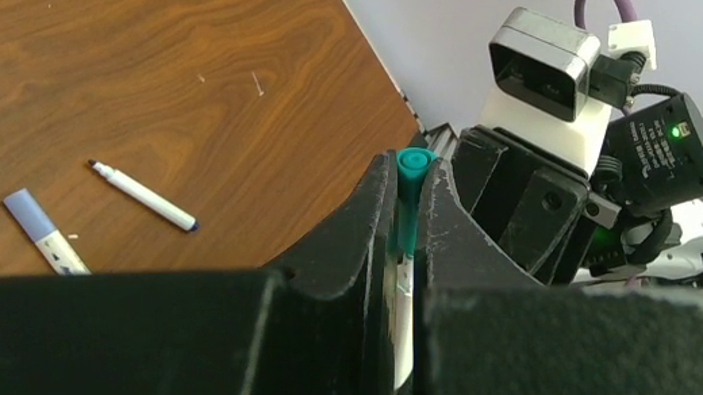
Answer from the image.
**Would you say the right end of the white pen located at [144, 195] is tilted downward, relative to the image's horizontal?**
yes

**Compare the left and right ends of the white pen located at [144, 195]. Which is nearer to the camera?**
left

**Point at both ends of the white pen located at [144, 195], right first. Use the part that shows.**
[197, 228] and [88, 160]

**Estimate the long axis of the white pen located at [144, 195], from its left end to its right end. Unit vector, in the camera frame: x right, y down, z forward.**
(0.67, 0.53, 0.53)

